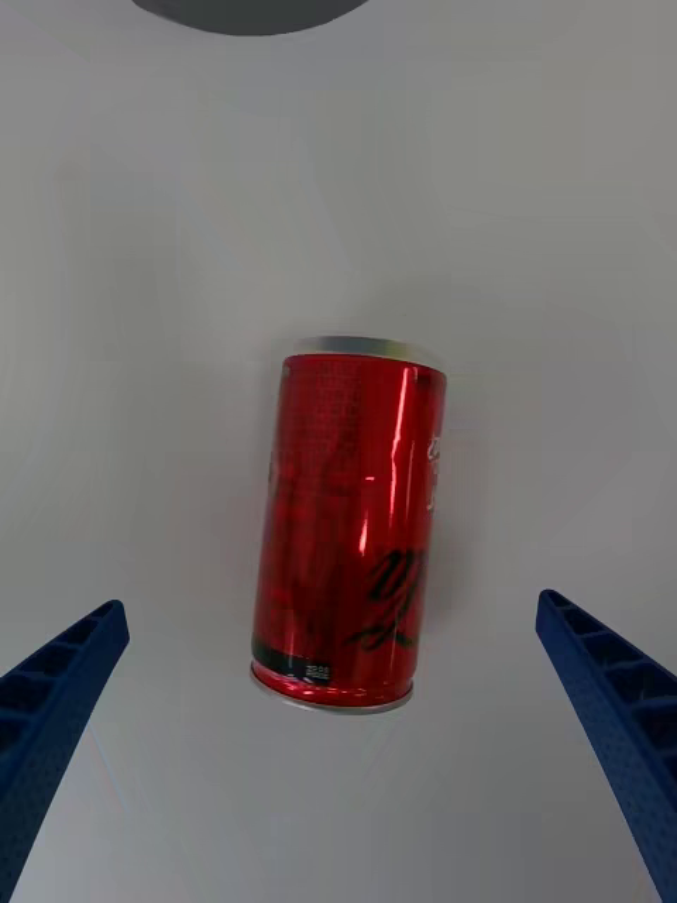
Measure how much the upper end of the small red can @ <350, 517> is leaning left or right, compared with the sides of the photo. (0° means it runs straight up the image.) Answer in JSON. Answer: {"direction": "right", "degrees": 6}
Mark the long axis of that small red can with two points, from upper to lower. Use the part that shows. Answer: <370, 338> and <328, 709>
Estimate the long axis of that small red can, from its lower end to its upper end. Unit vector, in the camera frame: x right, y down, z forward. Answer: (0.11, -0.99, 0.04)
